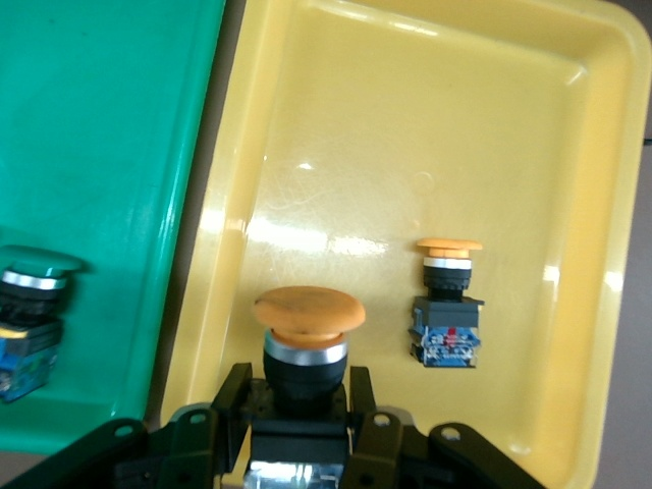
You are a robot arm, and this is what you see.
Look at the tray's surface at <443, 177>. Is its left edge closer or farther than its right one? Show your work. Normal (right, down, forward): (0.10, -0.05, -0.99)
Result: closer
